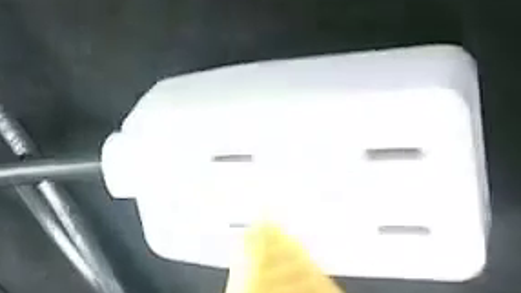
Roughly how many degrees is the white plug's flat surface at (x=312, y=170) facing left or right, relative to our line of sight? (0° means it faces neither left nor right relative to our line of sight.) 17 deg left
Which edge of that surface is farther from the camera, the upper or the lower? Lower
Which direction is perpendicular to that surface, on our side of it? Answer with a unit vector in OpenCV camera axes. [-0.31, 0.36, -0.88]
